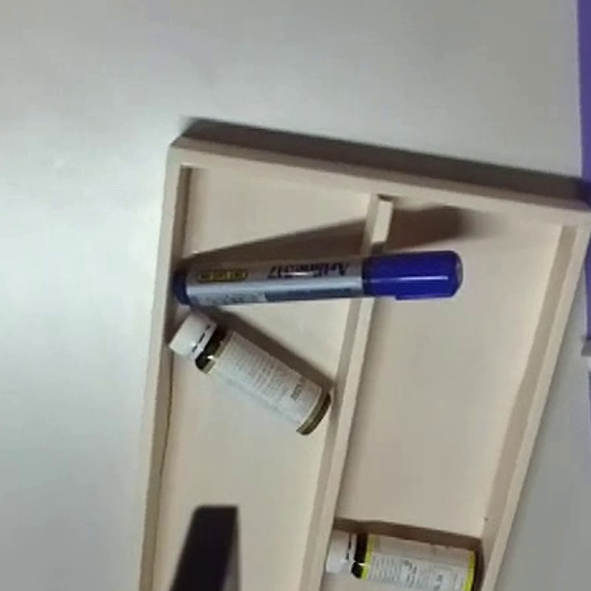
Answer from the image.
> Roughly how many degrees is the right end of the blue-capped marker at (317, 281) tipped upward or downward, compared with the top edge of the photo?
upward by 3 degrees
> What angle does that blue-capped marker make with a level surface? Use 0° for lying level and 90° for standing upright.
13 degrees
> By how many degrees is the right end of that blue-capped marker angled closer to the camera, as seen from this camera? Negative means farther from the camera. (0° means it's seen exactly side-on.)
18
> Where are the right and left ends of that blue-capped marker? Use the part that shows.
(461, 273) and (173, 289)
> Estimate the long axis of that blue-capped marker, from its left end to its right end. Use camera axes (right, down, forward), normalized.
(0.95, -0.05, -0.32)
